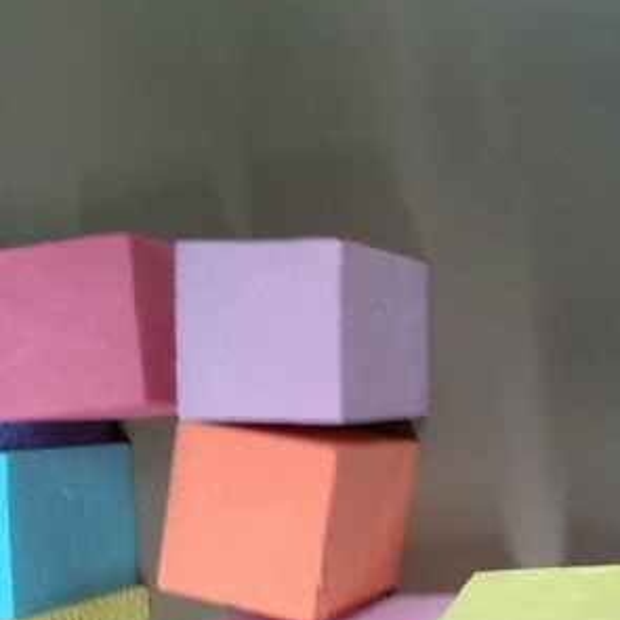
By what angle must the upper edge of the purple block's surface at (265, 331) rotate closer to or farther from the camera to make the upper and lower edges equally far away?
turn it closer to the camera by 7 deg
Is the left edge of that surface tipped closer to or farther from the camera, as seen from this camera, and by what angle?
farther from the camera by 34 deg
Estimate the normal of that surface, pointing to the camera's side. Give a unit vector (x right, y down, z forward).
[-0.52, -0.12, -0.84]
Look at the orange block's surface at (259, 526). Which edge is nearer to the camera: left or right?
the right edge
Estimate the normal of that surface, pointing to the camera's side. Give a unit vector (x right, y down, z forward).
[-0.50, -0.11, -0.86]
